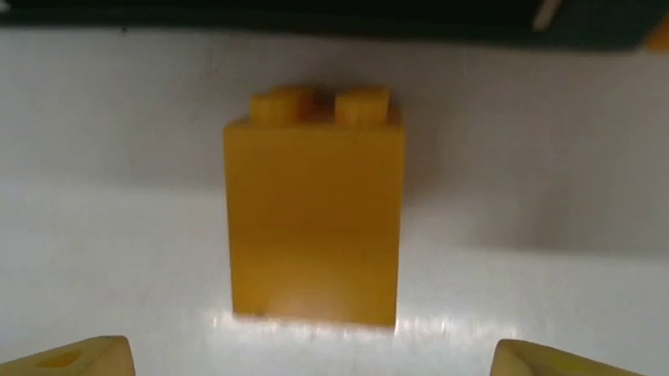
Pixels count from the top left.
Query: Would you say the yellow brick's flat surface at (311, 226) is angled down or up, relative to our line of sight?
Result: down
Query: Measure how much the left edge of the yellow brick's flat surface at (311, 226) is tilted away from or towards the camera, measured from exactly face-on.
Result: away from the camera by 11 deg
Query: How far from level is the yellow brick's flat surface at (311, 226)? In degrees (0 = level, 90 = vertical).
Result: 1 deg
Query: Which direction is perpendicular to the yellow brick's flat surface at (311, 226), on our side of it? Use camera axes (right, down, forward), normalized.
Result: x=-0.13, y=0.27, z=-0.95
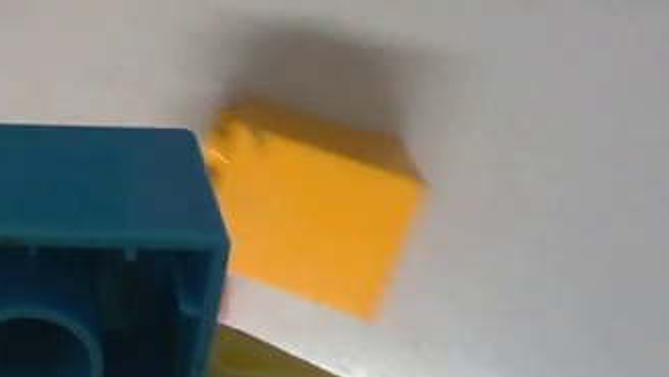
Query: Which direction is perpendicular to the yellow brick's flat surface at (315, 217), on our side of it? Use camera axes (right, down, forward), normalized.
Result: x=0.05, y=0.29, z=-0.96
